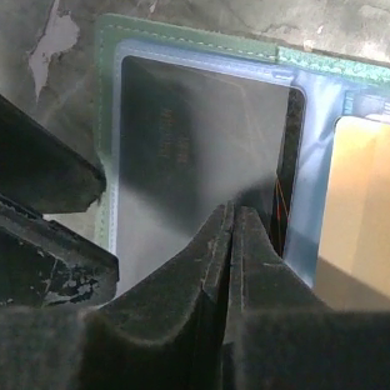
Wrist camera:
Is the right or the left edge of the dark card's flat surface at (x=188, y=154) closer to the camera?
Right.
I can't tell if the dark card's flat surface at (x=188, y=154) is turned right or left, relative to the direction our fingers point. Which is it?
Left.
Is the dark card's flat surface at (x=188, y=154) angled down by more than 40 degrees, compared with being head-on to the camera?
No.
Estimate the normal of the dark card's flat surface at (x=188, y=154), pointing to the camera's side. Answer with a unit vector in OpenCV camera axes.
x=-0.58, y=0.27, z=-0.77
